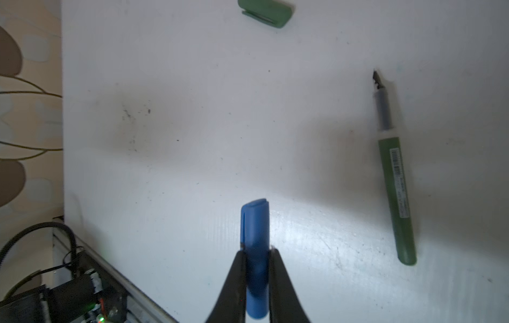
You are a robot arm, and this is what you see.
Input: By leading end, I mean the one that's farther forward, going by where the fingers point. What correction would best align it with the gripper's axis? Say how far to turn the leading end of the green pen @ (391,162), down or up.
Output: turn it down by 59 degrees
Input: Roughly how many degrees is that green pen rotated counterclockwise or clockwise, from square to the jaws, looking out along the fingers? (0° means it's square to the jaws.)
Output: counterclockwise by 8 degrees
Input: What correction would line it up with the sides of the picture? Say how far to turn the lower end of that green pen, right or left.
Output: turn it left by 9 degrees
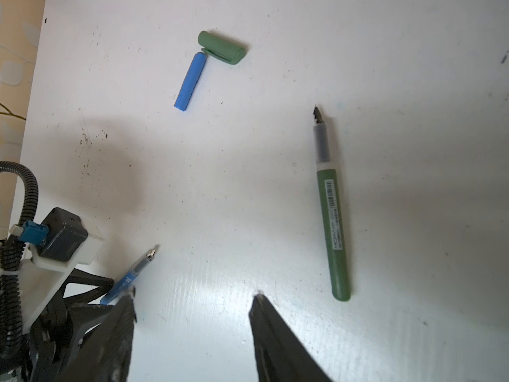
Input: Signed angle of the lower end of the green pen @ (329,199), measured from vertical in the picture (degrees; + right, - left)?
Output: 8
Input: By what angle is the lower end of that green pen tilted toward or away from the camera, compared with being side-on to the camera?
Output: toward by 5 degrees
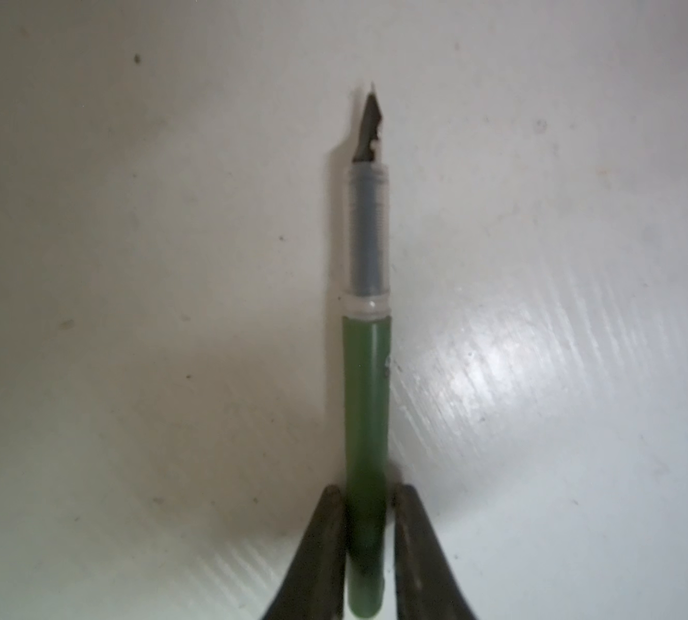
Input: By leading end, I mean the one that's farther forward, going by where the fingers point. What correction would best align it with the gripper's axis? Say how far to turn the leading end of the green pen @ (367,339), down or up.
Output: turn it down by 74 degrees
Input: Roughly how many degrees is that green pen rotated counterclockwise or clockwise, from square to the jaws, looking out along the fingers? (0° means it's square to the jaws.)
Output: clockwise by 1 degree
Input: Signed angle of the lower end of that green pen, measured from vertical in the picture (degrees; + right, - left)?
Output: 0
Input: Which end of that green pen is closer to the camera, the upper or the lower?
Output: upper
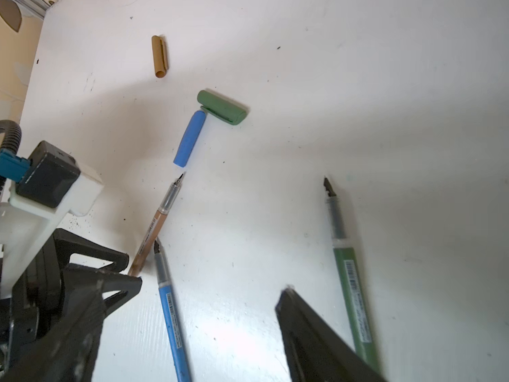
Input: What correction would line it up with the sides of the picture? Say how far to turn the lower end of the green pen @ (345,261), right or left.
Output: turn it left by 13 degrees
